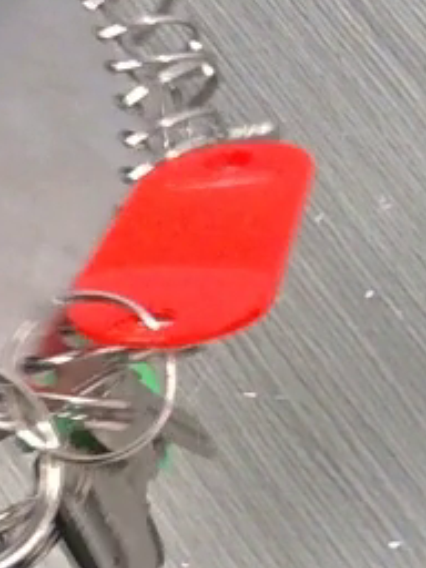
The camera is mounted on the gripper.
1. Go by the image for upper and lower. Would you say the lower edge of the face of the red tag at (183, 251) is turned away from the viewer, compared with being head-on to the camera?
No
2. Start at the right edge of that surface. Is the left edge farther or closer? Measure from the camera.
Farther
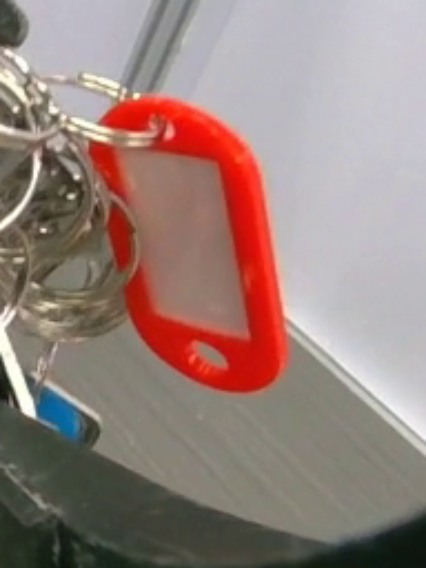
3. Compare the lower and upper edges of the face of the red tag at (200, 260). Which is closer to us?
Upper
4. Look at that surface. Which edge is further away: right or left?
Left
